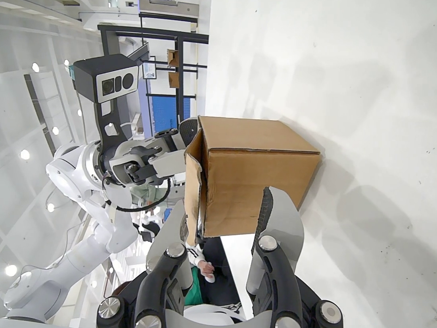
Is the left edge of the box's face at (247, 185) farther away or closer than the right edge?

closer

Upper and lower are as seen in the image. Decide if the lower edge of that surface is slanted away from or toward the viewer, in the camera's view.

away from the viewer

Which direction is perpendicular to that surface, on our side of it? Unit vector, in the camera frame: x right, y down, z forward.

(0.18, 0.47, -0.87)

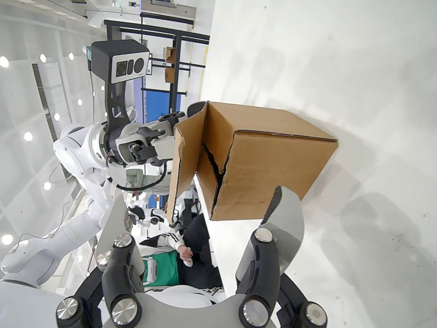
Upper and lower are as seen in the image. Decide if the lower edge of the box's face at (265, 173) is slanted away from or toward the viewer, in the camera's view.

away from the viewer

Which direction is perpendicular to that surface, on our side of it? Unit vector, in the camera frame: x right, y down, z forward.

(0.21, 0.54, -0.82)

